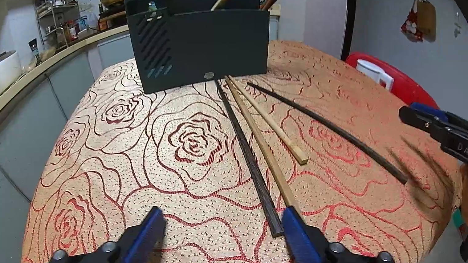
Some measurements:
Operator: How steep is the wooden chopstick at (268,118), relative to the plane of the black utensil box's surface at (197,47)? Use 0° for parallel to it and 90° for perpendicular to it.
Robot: 88°
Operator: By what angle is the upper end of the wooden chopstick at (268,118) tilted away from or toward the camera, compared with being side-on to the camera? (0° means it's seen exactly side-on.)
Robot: 51° away from the camera
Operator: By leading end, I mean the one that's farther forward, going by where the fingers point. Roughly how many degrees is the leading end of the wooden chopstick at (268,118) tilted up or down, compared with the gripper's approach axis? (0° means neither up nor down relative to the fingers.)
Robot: 29° up
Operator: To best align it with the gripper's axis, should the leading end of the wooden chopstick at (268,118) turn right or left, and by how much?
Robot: turn it 19° right
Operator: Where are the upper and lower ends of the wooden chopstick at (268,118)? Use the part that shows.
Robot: (227,76) and (305,163)
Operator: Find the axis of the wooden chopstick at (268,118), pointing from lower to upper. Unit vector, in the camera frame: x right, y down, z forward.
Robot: [-0.34, -0.57, 0.75]
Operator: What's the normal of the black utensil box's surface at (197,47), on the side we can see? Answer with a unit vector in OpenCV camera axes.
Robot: [0.33, 0.60, -0.73]
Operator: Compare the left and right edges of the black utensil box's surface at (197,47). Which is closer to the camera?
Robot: the left edge
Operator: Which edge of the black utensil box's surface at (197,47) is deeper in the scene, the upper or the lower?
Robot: the lower edge
